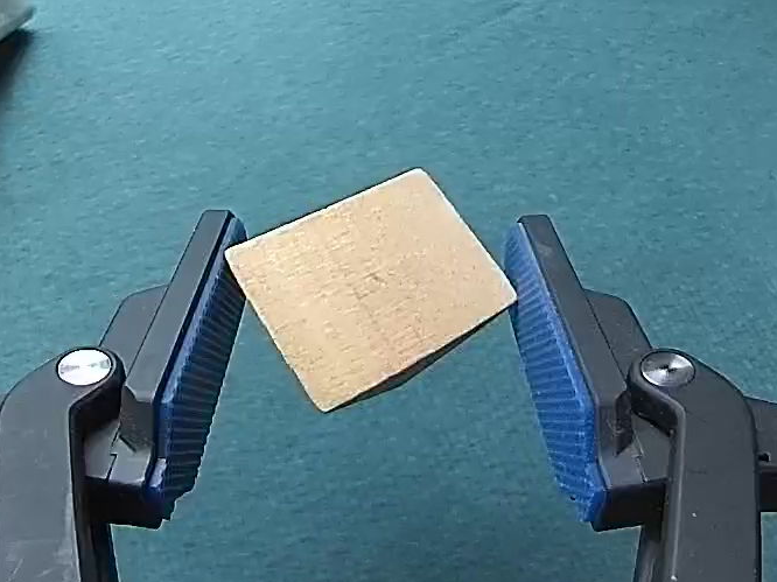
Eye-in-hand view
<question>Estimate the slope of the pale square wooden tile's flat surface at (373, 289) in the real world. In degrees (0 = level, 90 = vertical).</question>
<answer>6 degrees</answer>
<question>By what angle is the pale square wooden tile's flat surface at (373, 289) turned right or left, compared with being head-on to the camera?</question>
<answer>6 degrees right</answer>
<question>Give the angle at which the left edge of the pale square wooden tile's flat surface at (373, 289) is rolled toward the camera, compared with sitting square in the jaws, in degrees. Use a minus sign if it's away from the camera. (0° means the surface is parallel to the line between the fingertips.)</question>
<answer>5</answer>
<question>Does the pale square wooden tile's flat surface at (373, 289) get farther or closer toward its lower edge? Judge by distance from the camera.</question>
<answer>closer</answer>
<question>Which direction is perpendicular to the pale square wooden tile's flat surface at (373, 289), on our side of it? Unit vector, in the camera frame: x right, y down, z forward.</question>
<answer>(0.12, -0.40, -0.91)</answer>
